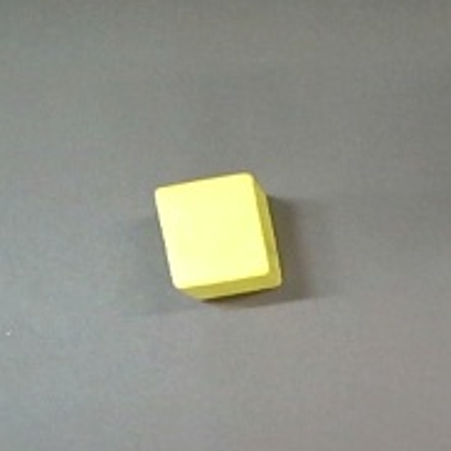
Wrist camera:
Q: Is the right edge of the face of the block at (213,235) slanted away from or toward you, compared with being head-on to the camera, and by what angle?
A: 12 degrees toward me.
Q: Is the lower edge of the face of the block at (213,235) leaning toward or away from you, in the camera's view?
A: Toward me.
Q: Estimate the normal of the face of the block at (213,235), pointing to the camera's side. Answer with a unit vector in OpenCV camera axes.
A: [-0.20, -0.17, -0.97]
